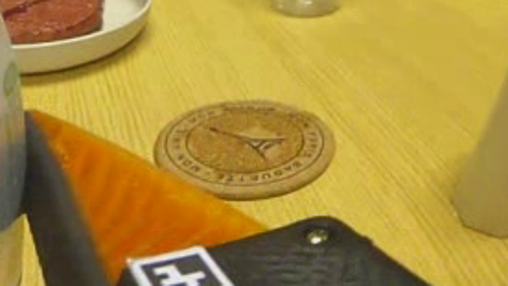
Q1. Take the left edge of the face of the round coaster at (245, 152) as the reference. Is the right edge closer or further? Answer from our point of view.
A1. Further.

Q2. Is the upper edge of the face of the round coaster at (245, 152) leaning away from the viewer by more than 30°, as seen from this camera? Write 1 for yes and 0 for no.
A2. 1

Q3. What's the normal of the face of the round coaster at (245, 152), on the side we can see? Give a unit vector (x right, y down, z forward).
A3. (0.14, -0.78, -0.61)

